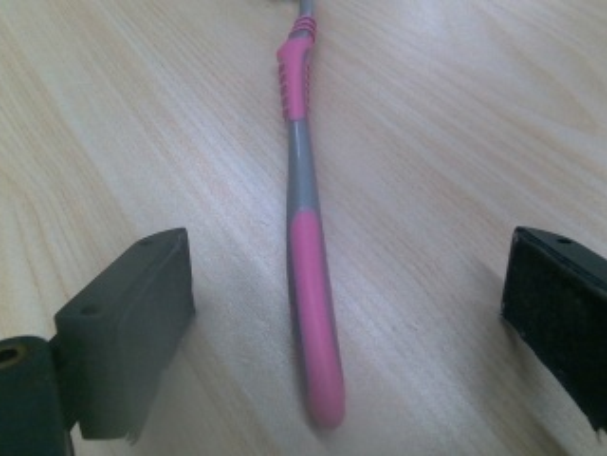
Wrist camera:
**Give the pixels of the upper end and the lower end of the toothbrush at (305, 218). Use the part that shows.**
(285, 2) and (325, 428)

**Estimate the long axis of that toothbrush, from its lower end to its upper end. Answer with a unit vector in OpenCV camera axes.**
(-0.08, -0.86, 0.50)

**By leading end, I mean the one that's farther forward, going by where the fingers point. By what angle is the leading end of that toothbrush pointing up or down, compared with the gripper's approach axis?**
42 degrees up

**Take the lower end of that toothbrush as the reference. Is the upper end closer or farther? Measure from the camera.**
Farther

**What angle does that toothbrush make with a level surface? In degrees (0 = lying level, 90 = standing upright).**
1 degree

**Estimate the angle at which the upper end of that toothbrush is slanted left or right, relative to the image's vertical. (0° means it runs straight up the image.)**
5 degrees left

